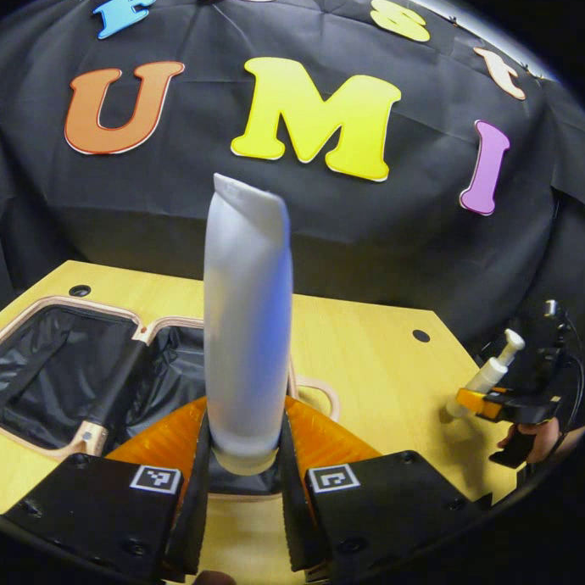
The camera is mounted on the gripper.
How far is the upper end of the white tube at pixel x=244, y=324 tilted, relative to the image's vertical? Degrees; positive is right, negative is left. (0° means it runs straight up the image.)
1

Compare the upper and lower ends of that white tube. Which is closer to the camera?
the upper end

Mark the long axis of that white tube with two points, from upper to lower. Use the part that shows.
x=247, y=174 and x=243, y=474

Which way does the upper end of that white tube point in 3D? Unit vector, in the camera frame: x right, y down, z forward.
[0.05, -0.97, -0.23]

